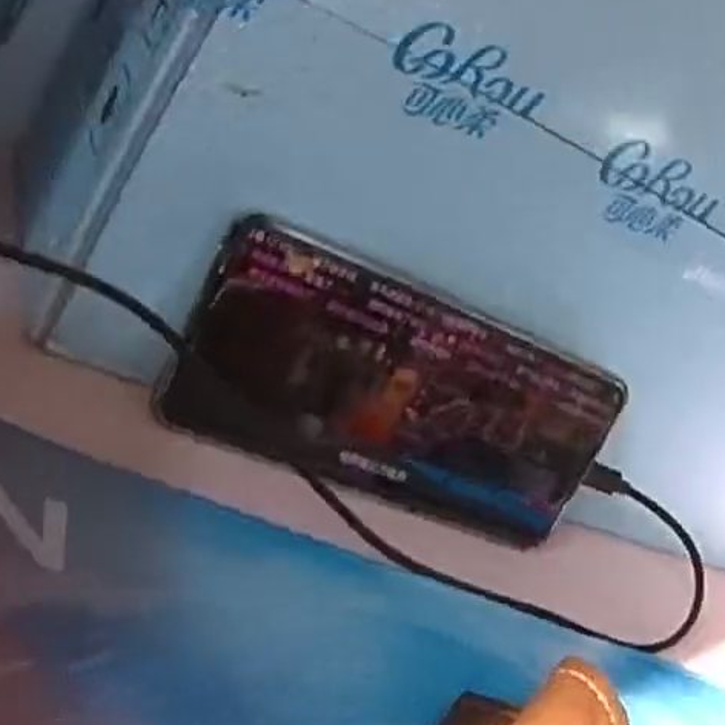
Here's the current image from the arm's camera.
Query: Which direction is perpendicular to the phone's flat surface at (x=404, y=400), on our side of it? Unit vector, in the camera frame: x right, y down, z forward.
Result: (0.33, 0.33, -0.88)
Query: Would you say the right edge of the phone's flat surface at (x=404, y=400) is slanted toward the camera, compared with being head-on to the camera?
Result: Nope
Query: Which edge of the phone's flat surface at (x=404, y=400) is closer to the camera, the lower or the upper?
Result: Upper
